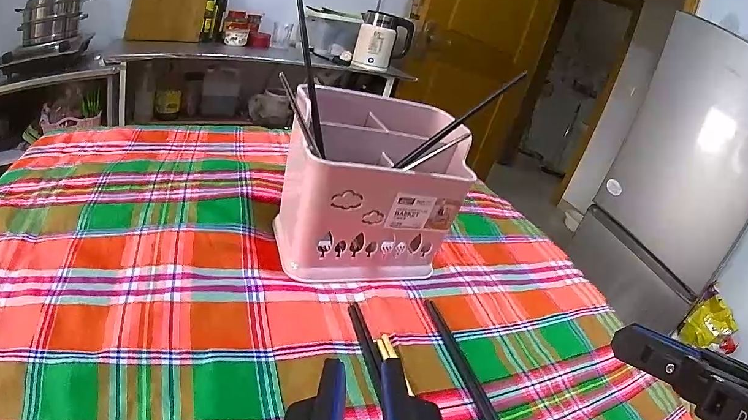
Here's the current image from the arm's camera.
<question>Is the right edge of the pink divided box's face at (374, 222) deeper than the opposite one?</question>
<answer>yes</answer>
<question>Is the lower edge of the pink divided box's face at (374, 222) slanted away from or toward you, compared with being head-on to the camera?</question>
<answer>away from me</answer>
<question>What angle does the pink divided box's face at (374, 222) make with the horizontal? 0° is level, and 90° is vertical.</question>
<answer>87°</answer>
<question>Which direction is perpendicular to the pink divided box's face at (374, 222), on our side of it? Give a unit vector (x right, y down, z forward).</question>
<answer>x=0.32, y=0.58, z=-0.75</answer>
